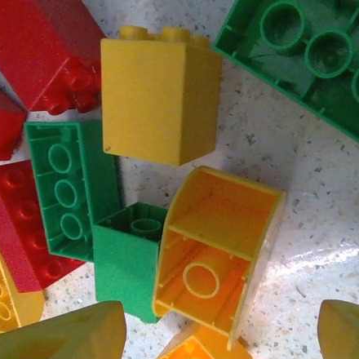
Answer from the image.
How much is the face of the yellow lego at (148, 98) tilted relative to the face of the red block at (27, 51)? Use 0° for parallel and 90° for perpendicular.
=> 1 degree
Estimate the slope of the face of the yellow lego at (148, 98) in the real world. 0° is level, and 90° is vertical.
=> 1 degree
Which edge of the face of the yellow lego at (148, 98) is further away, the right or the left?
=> left
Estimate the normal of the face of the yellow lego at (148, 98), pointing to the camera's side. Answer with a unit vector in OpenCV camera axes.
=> (-0.46, 0.23, -0.86)
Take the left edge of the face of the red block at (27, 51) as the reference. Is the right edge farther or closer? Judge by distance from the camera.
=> closer
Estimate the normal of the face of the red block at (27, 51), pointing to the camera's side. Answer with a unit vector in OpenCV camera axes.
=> (-0.47, 0.25, -0.85)
